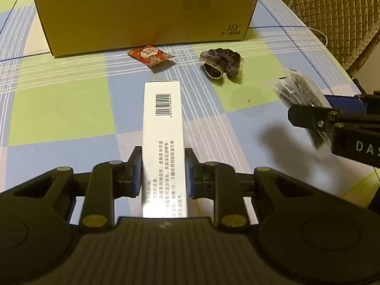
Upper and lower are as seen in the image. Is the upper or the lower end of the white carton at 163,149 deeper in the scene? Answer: upper
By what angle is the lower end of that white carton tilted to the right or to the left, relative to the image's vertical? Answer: right by 1°
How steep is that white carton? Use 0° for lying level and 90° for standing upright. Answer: 3°
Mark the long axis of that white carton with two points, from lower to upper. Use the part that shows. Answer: 164,217 and 163,81
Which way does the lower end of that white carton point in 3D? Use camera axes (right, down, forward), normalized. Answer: (0.06, 0.93, -0.37)
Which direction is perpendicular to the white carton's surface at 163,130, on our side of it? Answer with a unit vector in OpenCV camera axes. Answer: (0.03, -0.40, -0.92)
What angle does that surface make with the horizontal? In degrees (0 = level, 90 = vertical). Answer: 8°
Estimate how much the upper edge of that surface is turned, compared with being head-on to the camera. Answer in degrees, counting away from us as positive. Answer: 26
